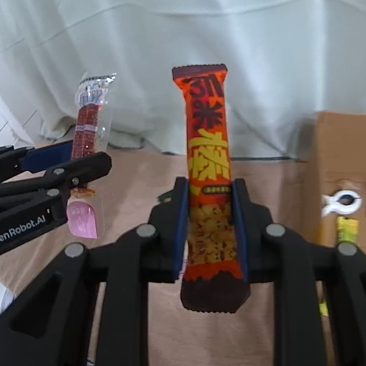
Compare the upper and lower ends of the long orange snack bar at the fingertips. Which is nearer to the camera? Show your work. Ends: upper column 201, row 65; lower column 216, row 313
Axis, lower to upper (right, down, forward): x=-0.02, y=-0.97, z=0.26
Result: lower
